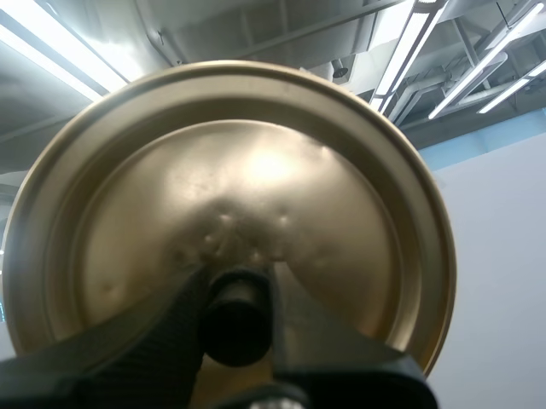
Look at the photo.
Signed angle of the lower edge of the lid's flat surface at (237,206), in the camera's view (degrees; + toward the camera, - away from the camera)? -5
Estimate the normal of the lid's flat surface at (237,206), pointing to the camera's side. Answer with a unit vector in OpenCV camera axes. (0.01, 0.07, -1.00)
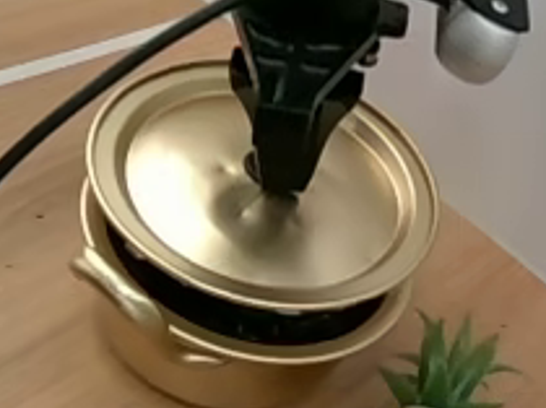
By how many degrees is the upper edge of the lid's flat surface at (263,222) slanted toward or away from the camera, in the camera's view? 44 deg away from the camera
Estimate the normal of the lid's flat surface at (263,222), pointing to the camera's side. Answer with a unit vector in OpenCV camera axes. (0.30, -0.68, -0.67)
